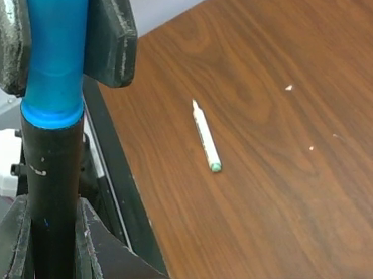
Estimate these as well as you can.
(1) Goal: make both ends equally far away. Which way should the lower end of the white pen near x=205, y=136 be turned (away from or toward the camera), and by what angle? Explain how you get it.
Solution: Ends: lower x=217, y=172; upper x=193, y=100
Axis, upper to lower (right, down, forward): x=0.22, y=0.78, z=-0.59
Result: turn it away from the camera by 36°
